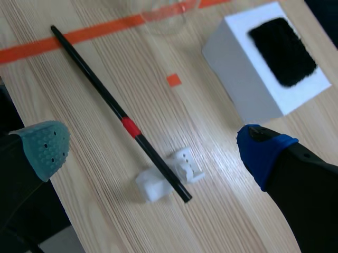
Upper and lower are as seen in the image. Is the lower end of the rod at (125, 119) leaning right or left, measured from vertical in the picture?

right

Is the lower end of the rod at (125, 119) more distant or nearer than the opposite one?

nearer

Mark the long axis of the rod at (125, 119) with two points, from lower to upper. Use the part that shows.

(189, 200) and (51, 26)

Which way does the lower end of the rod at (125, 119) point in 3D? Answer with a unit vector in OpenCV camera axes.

[0.63, 0.76, -0.16]

